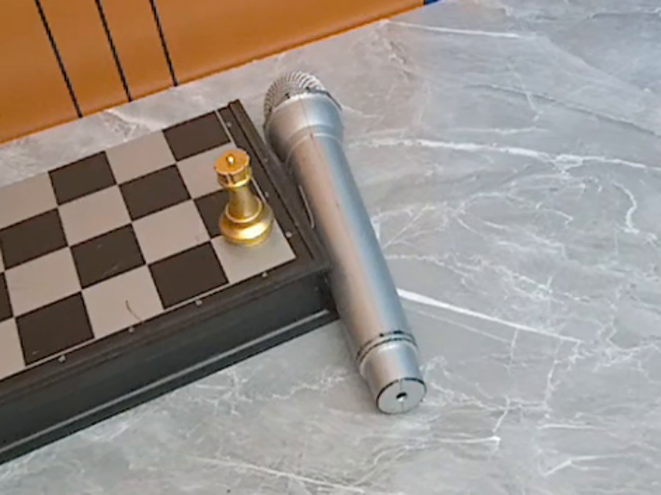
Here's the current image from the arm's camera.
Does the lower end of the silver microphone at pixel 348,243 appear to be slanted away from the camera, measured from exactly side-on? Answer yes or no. no
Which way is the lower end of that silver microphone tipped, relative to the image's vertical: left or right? right
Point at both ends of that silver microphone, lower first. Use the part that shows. 406,410 and 289,72
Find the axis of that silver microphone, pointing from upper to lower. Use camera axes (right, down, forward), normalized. [0.24, 0.69, -0.68]
